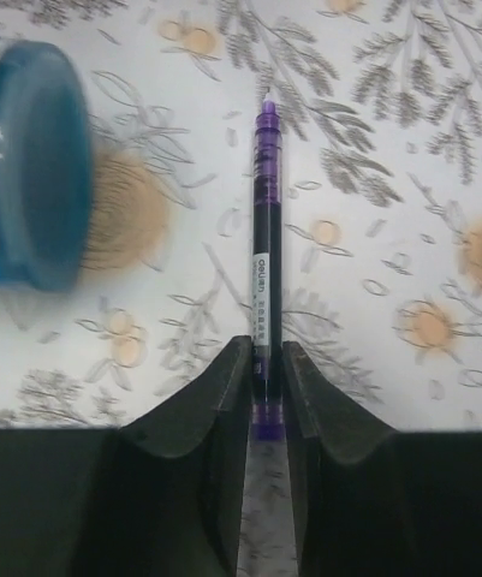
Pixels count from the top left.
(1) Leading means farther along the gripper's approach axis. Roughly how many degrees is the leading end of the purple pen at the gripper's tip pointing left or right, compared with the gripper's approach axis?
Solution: 0 degrees
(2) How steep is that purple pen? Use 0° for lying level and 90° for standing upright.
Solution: 0 degrees
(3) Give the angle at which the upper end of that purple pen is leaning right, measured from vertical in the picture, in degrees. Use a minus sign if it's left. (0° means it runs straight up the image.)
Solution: 0
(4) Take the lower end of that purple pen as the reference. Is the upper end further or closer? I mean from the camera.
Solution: Further
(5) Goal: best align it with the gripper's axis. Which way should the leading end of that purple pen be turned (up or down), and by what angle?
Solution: Turn it 27 degrees down
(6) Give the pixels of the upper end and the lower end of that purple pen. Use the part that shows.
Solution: column 268, row 97 and column 266, row 439
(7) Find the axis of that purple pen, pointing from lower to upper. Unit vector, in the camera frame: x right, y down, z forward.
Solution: (0.02, -0.97, 0.24)
